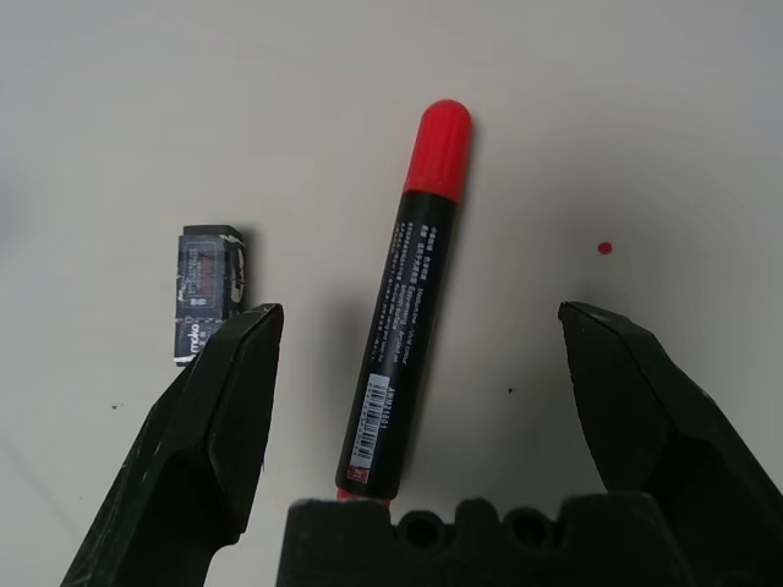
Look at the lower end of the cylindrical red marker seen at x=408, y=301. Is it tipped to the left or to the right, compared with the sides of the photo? Left
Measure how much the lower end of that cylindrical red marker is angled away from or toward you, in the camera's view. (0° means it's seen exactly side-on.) Toward by 5 degrees
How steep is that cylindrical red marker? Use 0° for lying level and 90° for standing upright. 1 degree
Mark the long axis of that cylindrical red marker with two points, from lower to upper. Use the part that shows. x=362, y=503 and x=454, y=101
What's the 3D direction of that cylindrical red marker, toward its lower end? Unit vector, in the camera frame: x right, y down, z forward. (-0.23, 0.97, -0.08)
